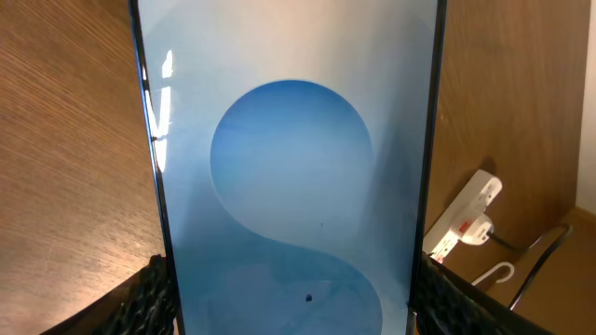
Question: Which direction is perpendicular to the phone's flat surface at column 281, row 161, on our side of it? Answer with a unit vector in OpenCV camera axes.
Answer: (0.04, 0.25, -0.97)

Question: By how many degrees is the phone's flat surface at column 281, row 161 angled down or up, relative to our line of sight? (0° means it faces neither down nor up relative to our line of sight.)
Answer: Down by 13 degrees

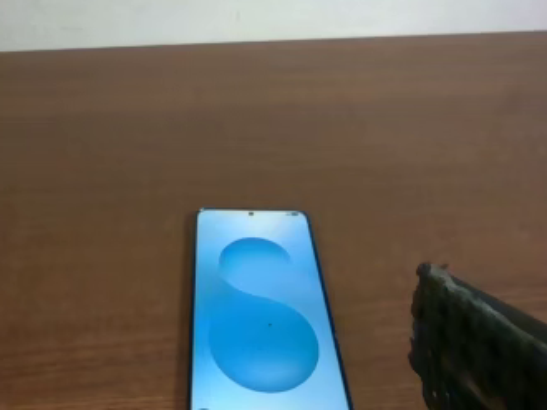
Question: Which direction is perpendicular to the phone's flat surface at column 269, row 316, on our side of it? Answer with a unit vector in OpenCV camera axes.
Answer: (0.08, -0.76, -0.65)

